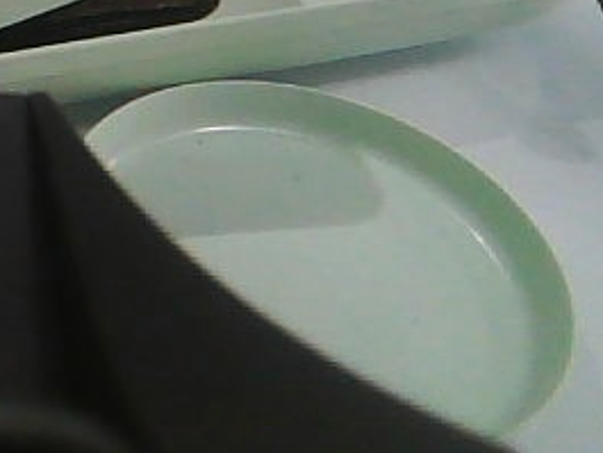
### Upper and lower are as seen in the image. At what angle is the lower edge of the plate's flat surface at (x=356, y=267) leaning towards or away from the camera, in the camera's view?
45° towards the camera

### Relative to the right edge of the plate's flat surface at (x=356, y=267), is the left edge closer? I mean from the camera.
yes

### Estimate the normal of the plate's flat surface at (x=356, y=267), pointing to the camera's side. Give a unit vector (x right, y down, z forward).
(0.19, -0.71, -0.68)

